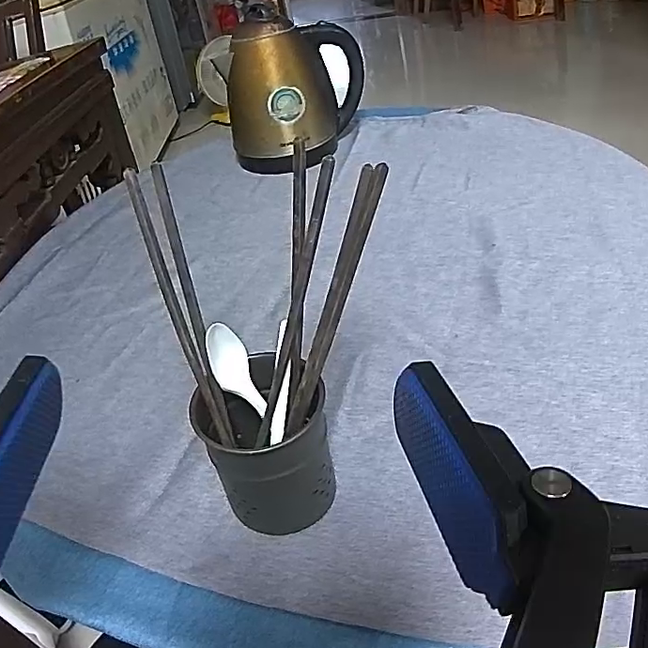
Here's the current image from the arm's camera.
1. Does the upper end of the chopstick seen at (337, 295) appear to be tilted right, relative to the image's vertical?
Yes
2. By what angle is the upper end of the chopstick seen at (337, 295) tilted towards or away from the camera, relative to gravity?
Away from the camera by 22°
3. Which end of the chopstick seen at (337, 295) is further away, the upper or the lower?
The lower end
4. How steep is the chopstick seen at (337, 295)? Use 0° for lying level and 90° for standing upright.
57°
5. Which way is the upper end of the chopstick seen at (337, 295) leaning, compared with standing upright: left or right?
Right
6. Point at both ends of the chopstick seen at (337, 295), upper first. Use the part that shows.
(377, 161) and (292, 428)
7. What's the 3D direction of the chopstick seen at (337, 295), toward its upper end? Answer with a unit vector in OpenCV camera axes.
x=0.29, y=-0.91, z=-0.29
